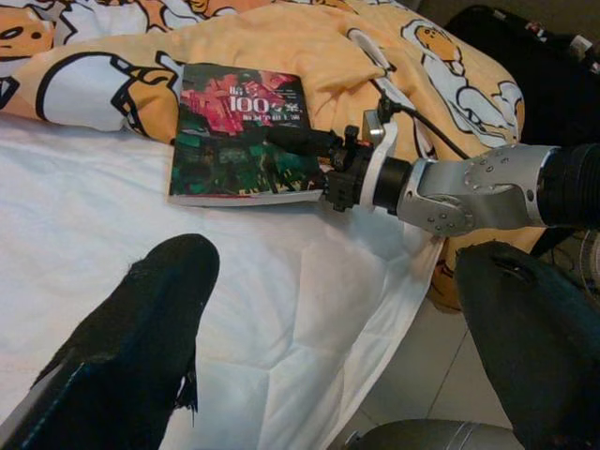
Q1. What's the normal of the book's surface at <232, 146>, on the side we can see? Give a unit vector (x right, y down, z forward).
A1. x=0.20, y=-0.52, z=-0.83

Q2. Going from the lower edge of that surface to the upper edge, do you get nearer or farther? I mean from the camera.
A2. farther

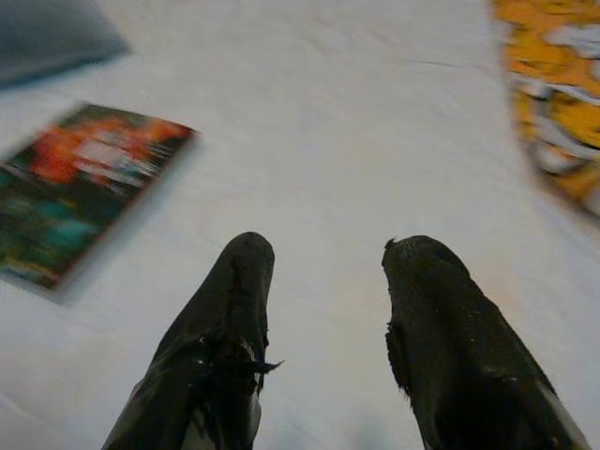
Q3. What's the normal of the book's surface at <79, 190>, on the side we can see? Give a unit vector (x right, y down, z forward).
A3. x=0.05, y=-0.64, z=-0.77

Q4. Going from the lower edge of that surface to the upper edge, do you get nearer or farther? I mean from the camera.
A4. farther

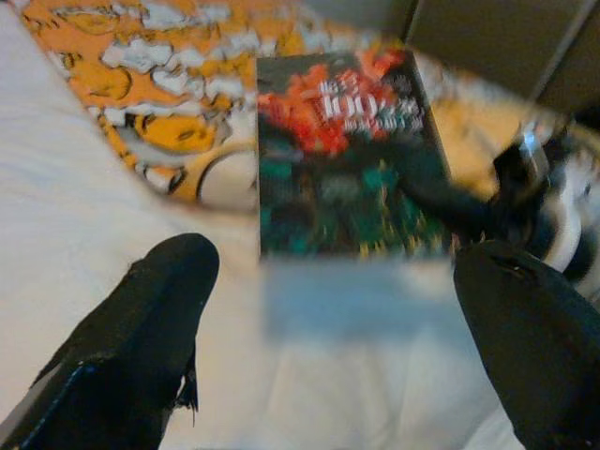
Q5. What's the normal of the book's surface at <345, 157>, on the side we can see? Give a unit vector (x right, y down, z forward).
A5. x=-0.04, y=-0.45, z=-0.89

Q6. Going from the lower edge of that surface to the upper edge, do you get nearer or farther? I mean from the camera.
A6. farther

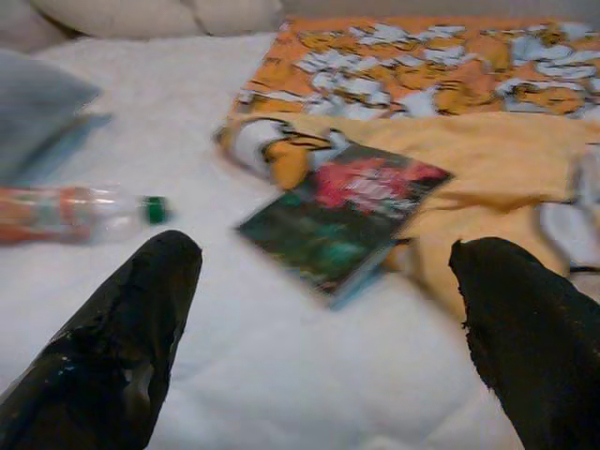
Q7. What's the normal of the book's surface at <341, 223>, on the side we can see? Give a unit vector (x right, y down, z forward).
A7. x=-0.25, y=-0.70, z=-0.67

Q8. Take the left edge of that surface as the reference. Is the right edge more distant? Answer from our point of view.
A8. no

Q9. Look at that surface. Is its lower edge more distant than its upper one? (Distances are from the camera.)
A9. no

